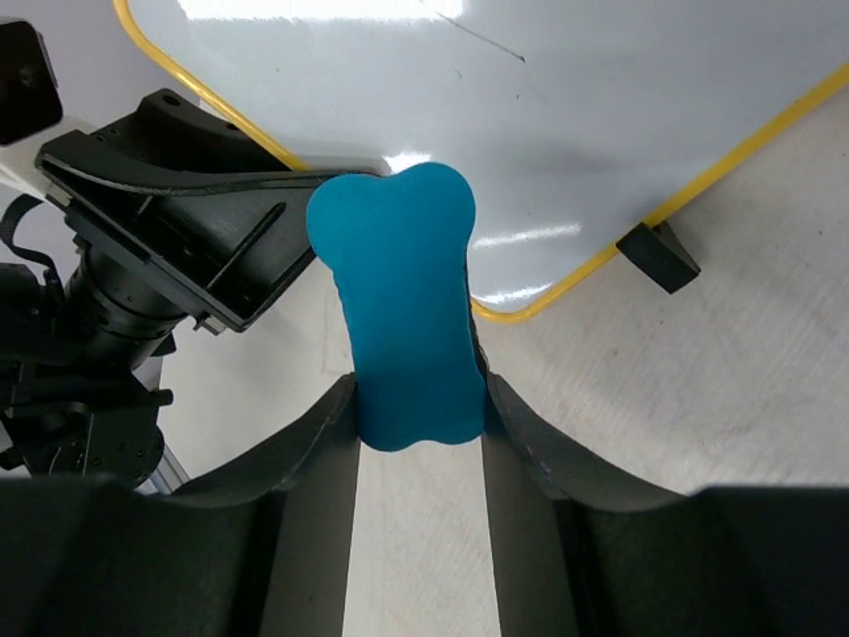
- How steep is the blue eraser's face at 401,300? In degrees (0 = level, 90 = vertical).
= 42°.
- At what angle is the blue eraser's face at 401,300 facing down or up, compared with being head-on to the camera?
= 10° down.
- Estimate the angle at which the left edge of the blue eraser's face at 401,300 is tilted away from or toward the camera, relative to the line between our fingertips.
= 2° toward the camera.
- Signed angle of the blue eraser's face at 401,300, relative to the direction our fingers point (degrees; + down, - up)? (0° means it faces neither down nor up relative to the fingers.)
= -38
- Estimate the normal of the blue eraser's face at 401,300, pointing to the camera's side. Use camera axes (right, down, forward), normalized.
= x=0.02, y=0.21, z=-0.98
